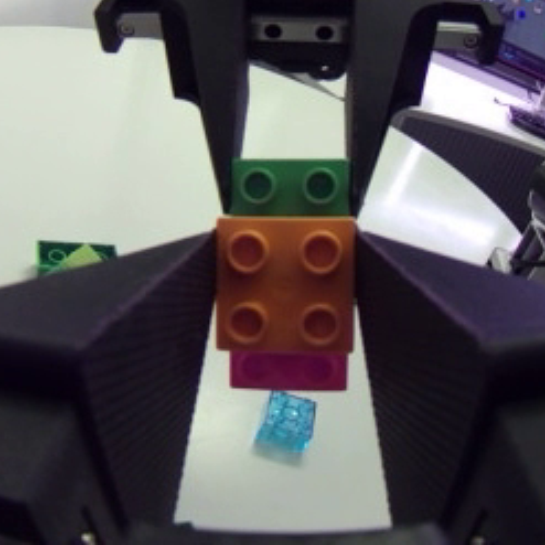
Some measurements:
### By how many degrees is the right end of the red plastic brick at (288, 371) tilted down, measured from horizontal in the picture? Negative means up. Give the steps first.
Ends: right (347, 372); left (229, 367)
Result: 2

